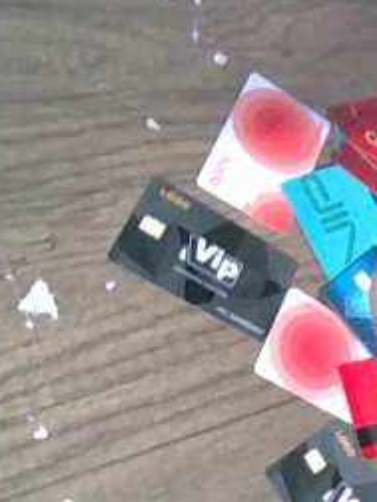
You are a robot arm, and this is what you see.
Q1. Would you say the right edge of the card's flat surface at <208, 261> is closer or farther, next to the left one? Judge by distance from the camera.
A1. Farther.

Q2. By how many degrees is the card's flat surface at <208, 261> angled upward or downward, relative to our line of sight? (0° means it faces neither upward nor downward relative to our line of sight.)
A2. Up by 21 deg.

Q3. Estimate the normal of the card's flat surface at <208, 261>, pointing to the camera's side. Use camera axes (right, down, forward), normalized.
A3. [0.34, -0.35, -0.87]

